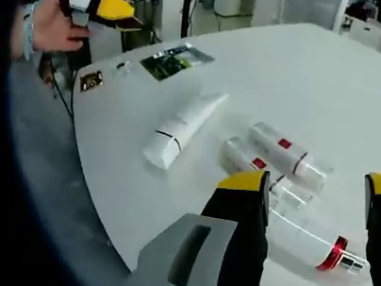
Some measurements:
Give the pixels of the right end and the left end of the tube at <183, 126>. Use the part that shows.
<222, 91> and <148, 161>
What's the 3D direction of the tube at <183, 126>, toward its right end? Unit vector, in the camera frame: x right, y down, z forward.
x=0.56, y=-0.58, z=0.59
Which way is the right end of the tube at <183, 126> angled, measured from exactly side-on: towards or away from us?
Away
